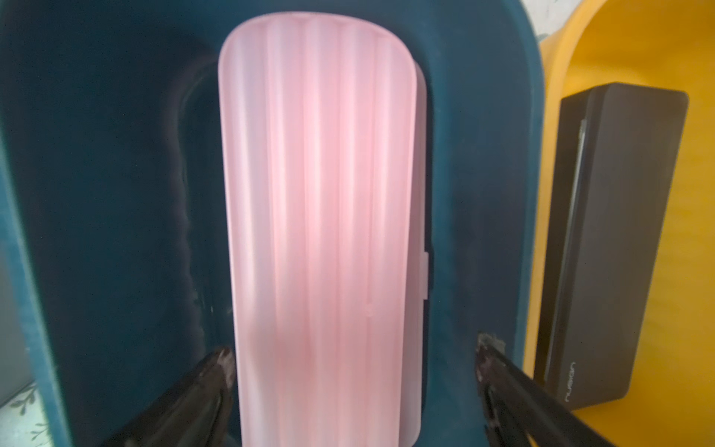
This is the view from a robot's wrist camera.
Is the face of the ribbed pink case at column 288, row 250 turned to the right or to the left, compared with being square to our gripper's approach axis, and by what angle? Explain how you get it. Normal (right, down, forward): (0.18, 0.18, -0.97)
Fingers: (0.00, -0.46, 0.89)
Result: 10° right.
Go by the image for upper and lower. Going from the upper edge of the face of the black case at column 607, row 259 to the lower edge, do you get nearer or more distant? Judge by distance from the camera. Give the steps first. Normal (right, down, forward): (0.24, 0.18, -0.95)
Result: More distant.
